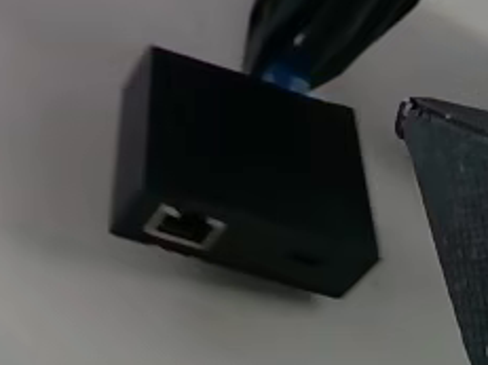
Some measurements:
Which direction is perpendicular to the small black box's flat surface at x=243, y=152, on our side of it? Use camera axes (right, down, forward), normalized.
[0.38, -0.51, -0.77]
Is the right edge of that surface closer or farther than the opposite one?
farther
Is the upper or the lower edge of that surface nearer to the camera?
lower
